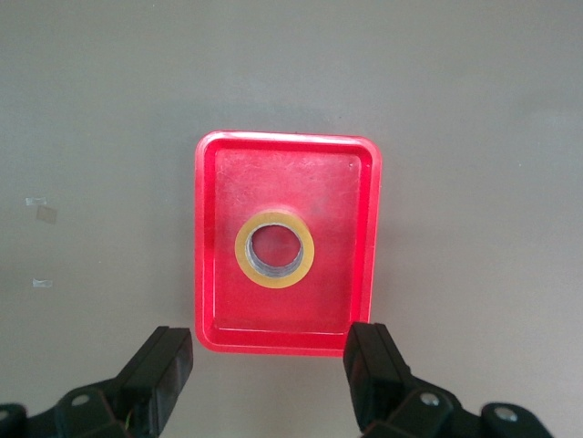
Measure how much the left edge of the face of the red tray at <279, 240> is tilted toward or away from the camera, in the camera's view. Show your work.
Normal (right, down, forward): (-0.01, 0.15, -0.99)
Result: 2° away from the camera.
